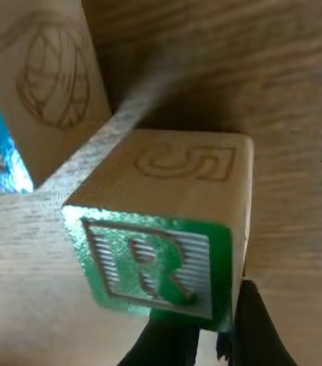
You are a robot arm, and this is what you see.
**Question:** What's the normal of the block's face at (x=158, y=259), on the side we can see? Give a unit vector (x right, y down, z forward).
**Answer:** [-0.29, 0.55, -0.78]

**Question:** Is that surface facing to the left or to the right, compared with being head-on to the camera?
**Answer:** left

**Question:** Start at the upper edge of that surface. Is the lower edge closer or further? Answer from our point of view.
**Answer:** further

